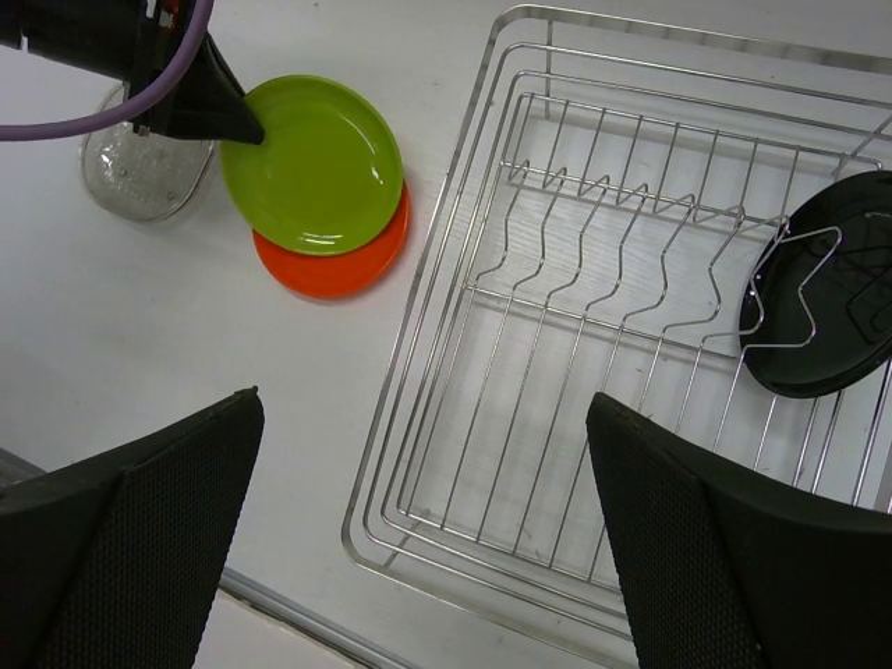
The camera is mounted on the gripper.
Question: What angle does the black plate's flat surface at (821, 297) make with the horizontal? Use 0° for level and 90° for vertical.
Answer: 67 degrees

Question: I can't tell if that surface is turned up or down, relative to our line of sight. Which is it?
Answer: Up

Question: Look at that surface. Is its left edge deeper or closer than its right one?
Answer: Deeper

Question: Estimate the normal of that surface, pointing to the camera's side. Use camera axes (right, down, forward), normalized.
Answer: x=-0.93, y=-0.32, z=-0.18

